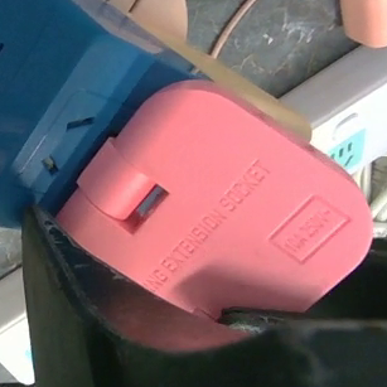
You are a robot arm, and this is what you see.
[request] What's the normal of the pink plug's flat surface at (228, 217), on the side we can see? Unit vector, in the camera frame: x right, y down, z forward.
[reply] x=0.29, y=0.39, z=-0.87
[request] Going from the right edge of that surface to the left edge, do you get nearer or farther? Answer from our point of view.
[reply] nearer
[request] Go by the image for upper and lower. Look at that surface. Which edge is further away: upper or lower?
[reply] lower
